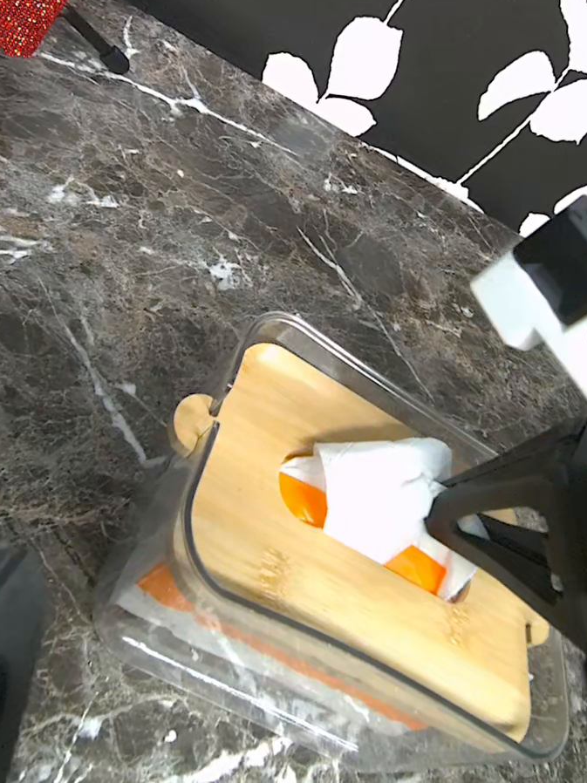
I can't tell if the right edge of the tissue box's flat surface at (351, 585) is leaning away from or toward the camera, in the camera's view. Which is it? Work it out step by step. Normal (right, down, forward): [0.51, -0.42, -0.75]
Result: Away from the camera
